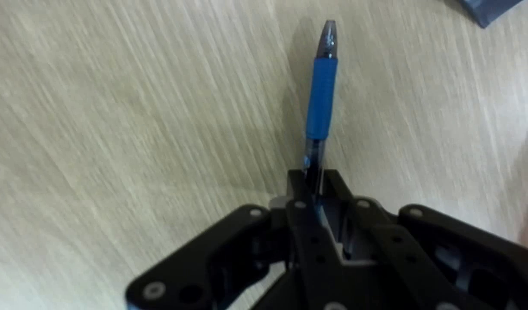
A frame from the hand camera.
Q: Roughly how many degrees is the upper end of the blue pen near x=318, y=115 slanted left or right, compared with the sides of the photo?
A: Right by 6 degrees.
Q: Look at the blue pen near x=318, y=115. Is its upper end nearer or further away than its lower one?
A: Nearer.
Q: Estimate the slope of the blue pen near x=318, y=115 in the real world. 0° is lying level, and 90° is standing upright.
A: 0 degrees.
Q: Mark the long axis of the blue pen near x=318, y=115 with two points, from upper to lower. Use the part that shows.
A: x=329, y=20 and x=309, y=203
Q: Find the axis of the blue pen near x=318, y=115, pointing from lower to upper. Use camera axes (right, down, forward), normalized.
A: (0.05, -0.94, -0.34)
